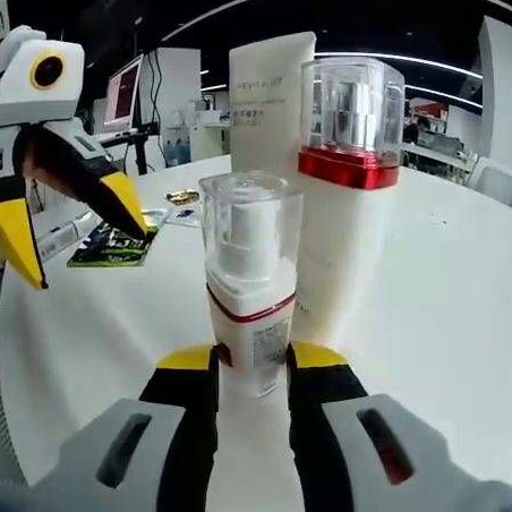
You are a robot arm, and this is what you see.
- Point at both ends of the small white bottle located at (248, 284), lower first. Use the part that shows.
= (254, 396) and (243, 172)
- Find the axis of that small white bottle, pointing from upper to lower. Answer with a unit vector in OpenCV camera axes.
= (0.03, 0.90, 0.44)
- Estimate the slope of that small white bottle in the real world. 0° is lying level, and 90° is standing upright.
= 81 degrees
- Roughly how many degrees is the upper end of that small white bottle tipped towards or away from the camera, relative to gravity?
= 8 degrees away
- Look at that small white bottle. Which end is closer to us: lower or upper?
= Upper
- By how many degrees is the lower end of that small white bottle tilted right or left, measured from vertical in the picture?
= 3 degrees right
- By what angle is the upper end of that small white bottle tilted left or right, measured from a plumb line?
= 1 degree left
